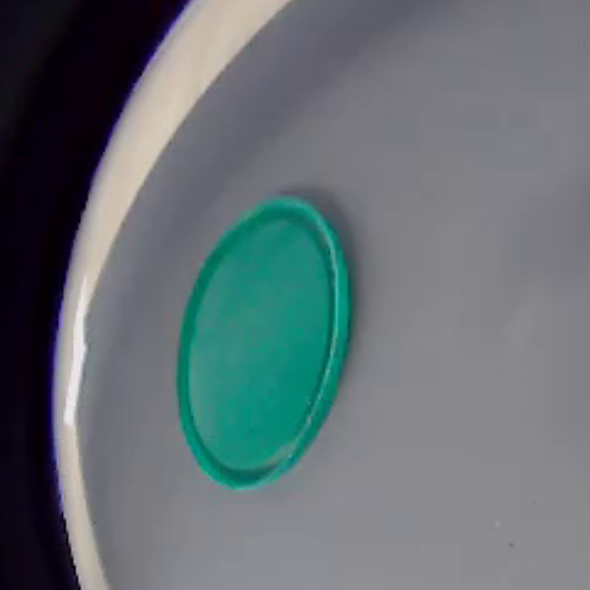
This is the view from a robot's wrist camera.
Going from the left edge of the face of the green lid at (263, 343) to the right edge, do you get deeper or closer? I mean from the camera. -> Closer
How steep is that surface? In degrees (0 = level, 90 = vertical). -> 1°
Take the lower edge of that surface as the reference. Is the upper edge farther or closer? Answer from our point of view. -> Farther
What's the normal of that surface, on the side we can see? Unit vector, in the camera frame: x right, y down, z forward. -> x=-0.57, y=-0.28, z=-0.77
